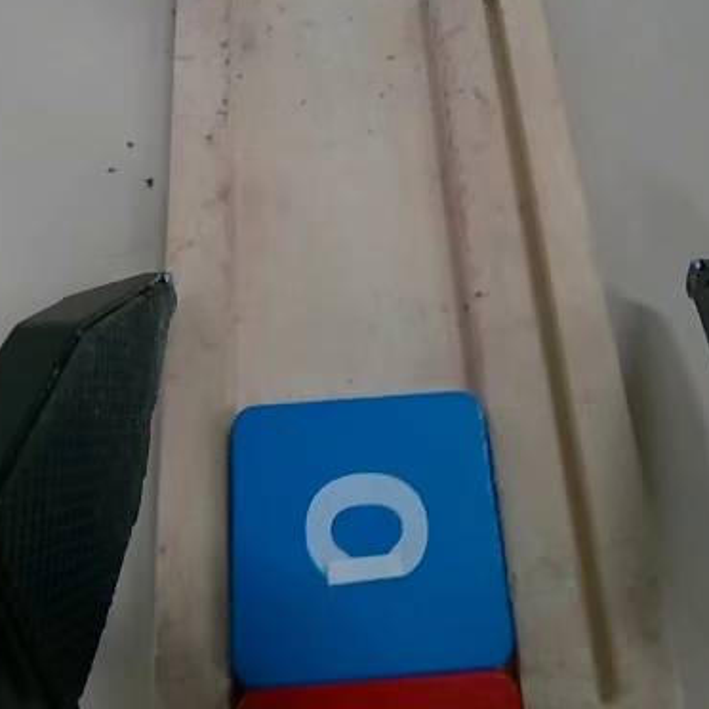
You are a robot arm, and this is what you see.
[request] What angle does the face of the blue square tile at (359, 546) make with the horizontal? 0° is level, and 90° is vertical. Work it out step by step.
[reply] Normal (right, down, forward): x=0.00, y=-0.30, z=-0.95
Up: x=-0.02, y=-0.28, z=-0.96
Result: 2 deg
